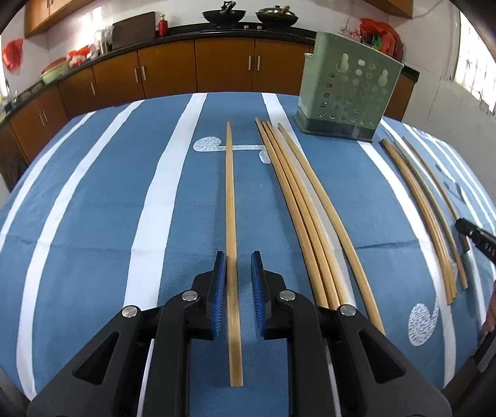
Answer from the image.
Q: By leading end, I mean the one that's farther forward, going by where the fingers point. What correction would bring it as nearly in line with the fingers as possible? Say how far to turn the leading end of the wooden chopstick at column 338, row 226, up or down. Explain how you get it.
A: Ends: upper column 278, row 124; lower column 379, row 336
Axis, lower to upper (right, down, forward): x=-0.19, y=-0.77, z=0.61
Fingers: x=-0.06, y=-0.27, z=0.96
Result: Turn it down by 35 degrees
